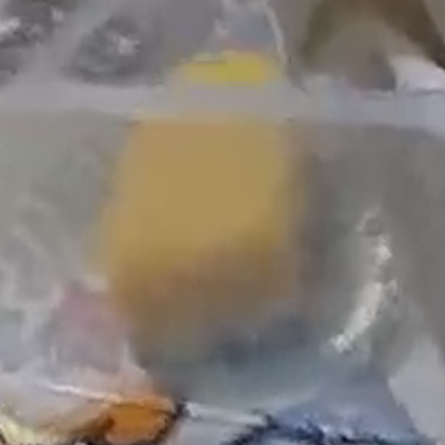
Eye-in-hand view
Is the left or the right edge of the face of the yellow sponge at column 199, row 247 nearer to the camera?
the right edge
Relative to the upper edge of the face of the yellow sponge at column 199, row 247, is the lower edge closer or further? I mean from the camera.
further
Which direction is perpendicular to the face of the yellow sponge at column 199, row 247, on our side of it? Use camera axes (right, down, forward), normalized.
x=-0.46, y=0.70, z=-0.55
